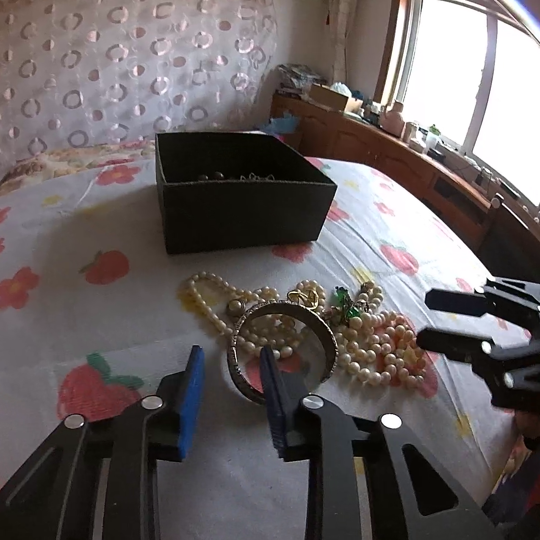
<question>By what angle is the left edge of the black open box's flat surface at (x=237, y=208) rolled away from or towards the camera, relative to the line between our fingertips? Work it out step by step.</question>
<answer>Normal (right, down, forward): (0.38, 0.70, -0.61)
Line between the fingertips: (0.99, 0.01, 0.15)
Result: Towards by 17°</answer>
